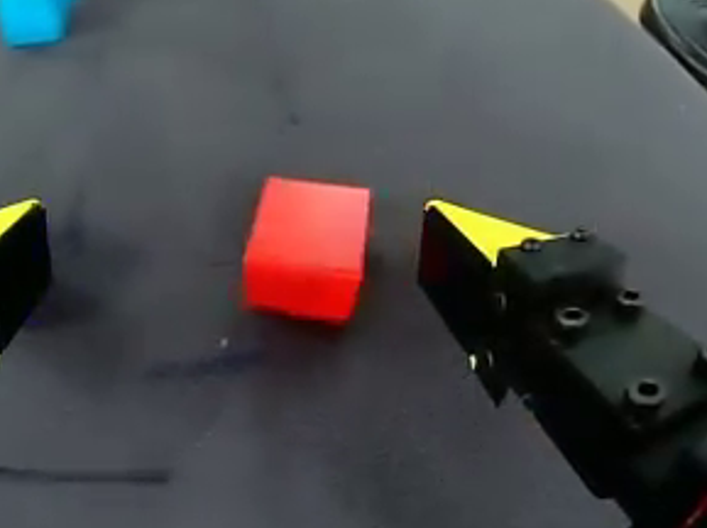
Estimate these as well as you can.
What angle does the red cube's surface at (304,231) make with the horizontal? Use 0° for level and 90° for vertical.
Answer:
3°
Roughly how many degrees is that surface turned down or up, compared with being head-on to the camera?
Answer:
up by 30°
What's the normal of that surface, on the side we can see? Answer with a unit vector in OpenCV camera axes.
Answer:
(0.11, -0.44, -0.89)
